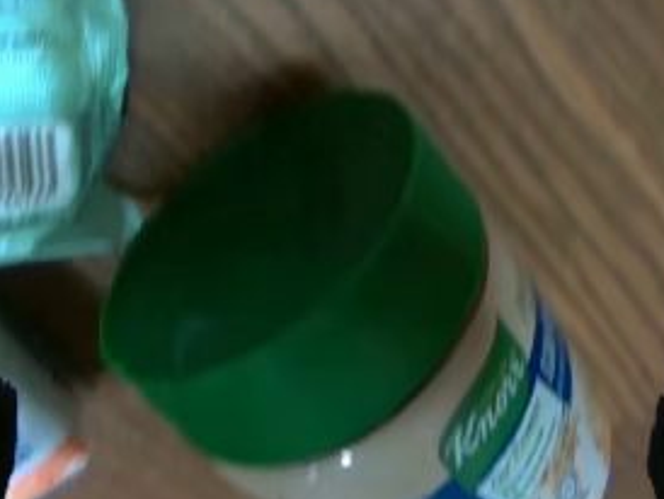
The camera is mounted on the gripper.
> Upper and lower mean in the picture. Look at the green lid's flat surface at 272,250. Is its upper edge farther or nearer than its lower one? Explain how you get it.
Normal (right, down, forward): (-0.51, -0.59, -0.62)
Result: Farther
